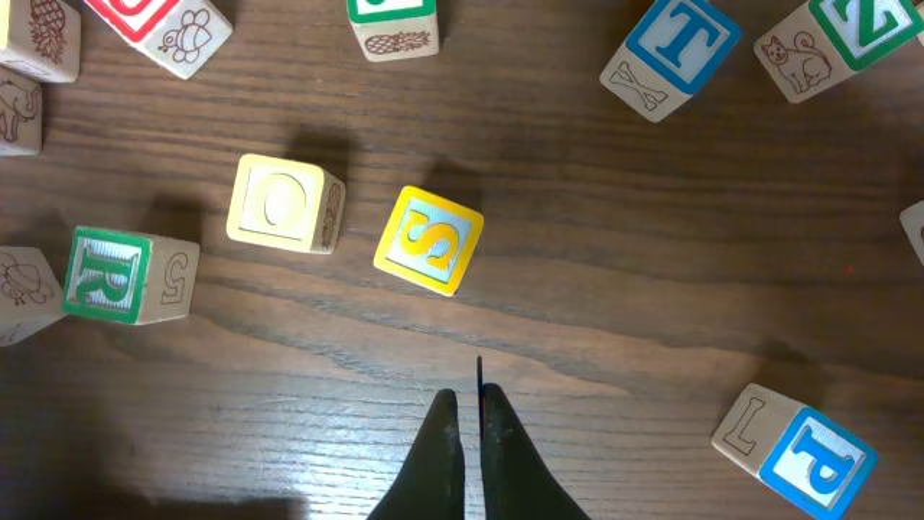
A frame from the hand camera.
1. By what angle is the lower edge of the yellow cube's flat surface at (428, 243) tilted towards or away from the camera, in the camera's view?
Towards the camera by 2 deg.
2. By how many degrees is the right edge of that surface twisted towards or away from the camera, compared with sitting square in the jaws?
Towards the camera by 1 deg.
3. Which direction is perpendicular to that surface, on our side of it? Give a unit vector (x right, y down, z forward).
x=-0.01, y=0.00, z=-1.00
